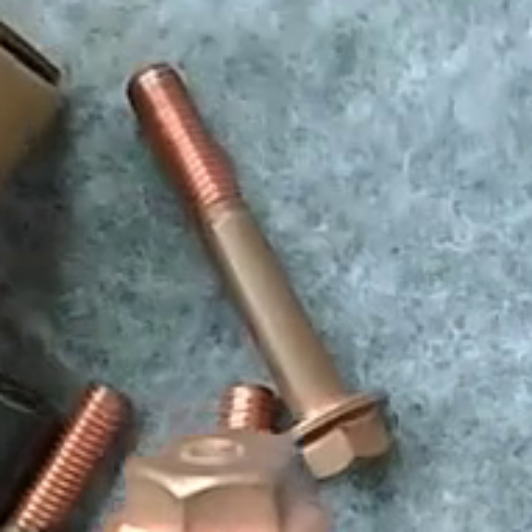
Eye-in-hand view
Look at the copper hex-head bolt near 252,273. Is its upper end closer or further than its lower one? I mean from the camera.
further
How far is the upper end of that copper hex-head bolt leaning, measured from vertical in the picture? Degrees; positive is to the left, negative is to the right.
28
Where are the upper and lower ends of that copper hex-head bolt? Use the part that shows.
143,69 and 357,469
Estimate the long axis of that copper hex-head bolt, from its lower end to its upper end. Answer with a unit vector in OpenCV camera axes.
[-0.46, -0.86, 0.22]
